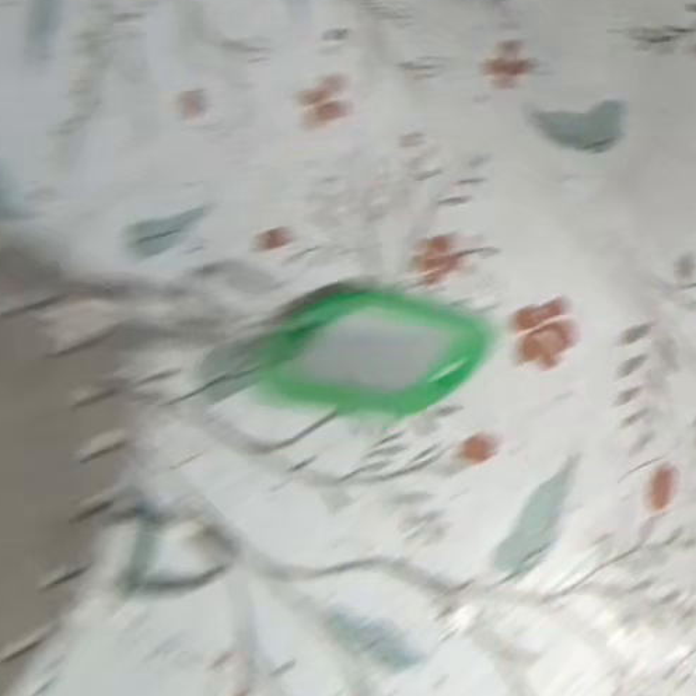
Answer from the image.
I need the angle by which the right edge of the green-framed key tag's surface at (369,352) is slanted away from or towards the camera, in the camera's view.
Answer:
41° towards
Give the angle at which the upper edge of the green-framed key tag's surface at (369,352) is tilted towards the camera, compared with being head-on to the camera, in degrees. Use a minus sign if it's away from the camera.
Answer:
-3
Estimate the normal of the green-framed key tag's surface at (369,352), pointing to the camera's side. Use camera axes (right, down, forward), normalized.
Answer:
(-0.66, -0.04, -0.75)
